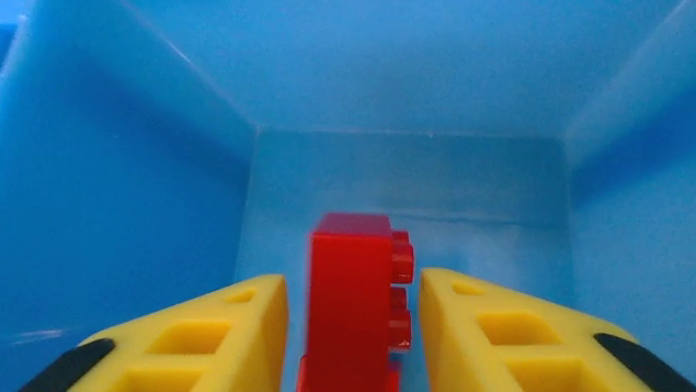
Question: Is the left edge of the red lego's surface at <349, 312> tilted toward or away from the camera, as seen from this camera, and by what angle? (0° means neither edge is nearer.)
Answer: away by 4 degrees

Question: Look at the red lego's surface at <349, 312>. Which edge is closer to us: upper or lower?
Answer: upper

